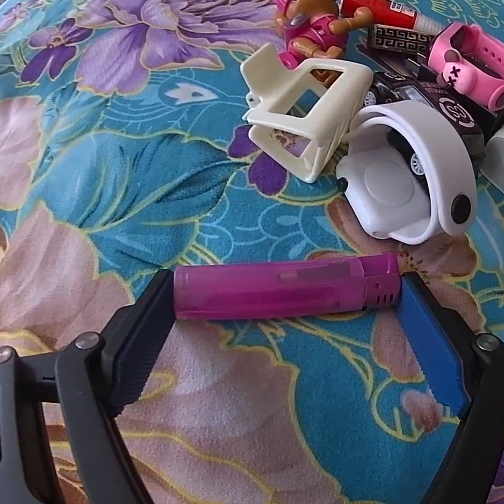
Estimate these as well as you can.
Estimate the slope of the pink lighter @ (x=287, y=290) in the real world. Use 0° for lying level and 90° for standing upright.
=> 0 degrees.
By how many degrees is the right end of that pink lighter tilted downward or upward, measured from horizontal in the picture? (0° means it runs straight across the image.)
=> 6 degrees up.
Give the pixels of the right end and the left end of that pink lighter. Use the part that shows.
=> (x=399, y=274) and (x=173, y=298)
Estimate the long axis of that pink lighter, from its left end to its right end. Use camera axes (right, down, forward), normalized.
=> x=0.99, y=-0.09, z=-0.05
